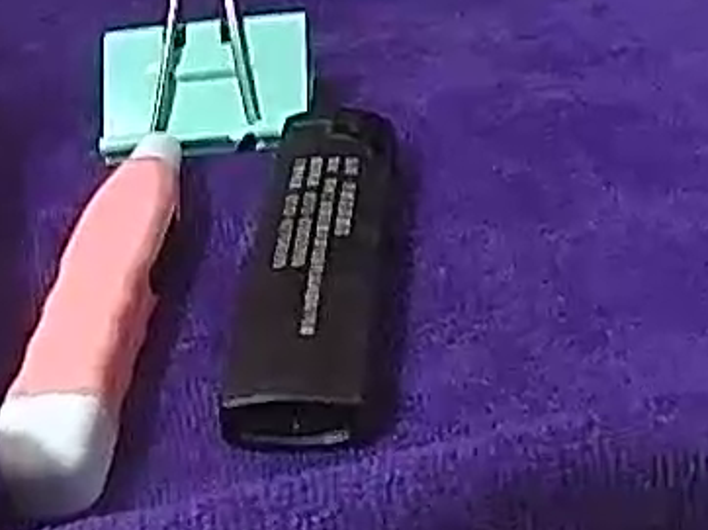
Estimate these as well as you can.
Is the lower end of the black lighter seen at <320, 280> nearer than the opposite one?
Yes
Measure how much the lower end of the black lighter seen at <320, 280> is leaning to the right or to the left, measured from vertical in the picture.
7° to the left
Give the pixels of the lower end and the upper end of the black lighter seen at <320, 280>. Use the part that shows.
<299, 454> and <344, 107>
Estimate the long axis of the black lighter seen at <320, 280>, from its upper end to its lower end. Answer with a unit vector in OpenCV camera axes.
[-0.05, 0.61, -0.79]
